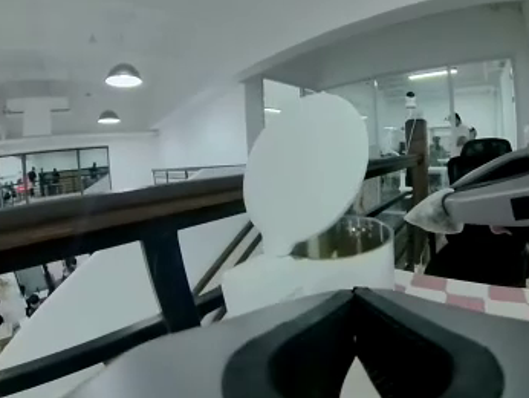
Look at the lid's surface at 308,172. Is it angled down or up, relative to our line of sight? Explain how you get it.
Normal (right, down, forward): [-0.73, -0.23, -0.64]
Result: Up.
